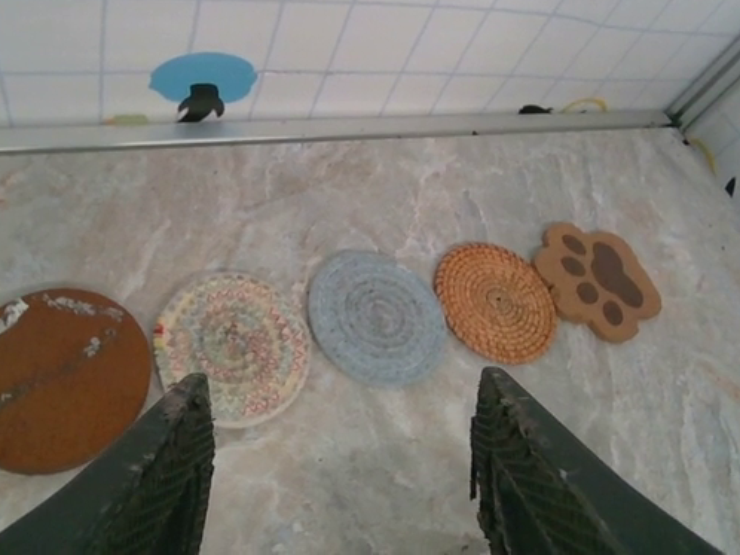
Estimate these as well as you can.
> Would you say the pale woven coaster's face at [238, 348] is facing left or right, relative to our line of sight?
right
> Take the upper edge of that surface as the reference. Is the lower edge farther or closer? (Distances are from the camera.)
closer
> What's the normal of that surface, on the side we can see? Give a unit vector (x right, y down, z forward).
[0.33, -0.47, -0.82]
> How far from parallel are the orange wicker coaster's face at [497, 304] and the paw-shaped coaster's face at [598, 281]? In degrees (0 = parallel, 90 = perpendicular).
1°
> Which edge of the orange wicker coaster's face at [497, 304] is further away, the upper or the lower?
upper
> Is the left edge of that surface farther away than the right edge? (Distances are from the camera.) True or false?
false
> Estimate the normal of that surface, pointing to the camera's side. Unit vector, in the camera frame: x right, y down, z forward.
[0.33, -0.47, -0.82]
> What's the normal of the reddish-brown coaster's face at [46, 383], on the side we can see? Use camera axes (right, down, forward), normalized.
[0.33, -0.48, -0.81]
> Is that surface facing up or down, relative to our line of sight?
up
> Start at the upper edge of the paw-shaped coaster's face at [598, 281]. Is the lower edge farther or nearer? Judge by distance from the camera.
nearer
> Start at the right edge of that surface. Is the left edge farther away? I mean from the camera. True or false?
false
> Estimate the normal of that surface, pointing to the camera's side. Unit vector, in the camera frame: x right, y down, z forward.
[0.33, -0.48, -0.81]
